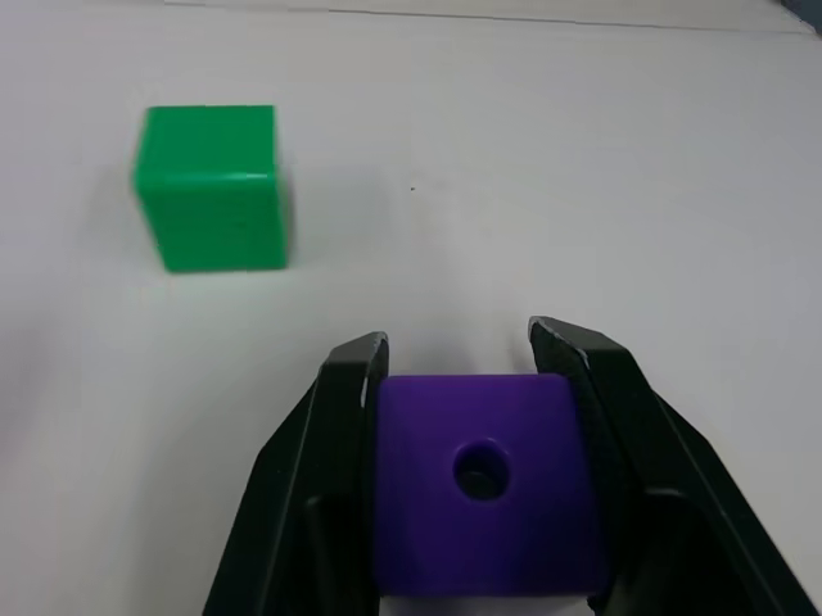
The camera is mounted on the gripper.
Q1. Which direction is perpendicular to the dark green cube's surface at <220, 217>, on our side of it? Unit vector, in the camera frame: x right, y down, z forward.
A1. x=0.16, y=0.76, z=-0.63

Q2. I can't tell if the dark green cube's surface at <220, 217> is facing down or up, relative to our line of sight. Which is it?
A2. Down.

